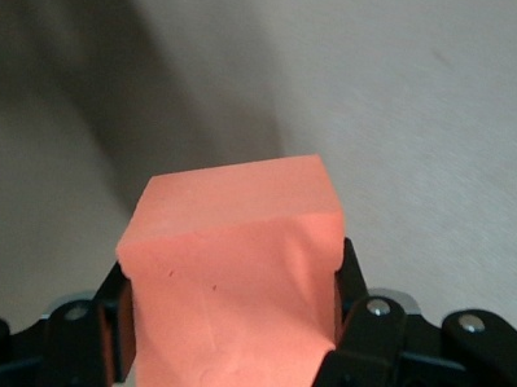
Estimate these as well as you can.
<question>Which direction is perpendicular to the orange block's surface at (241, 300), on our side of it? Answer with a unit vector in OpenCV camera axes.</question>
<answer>[0.00, 0.27, -0.96]</answer>
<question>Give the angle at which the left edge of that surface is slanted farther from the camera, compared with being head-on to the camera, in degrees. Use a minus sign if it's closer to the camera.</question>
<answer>2</answer>
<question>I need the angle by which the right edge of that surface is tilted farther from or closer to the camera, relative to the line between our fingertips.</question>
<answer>Farther by 1 deg.</answer>
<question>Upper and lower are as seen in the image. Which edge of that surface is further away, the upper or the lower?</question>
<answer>Lower.</answer>
